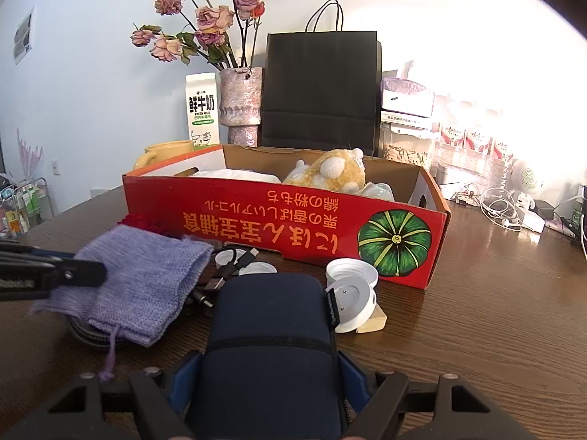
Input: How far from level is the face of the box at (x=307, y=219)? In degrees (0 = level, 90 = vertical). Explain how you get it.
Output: Normal (right, down, forward): x=-0.31, y=0.38, z=-0.87
Up: x=0.04, y=-0.93, z=-0.37
Result: 88 degrees
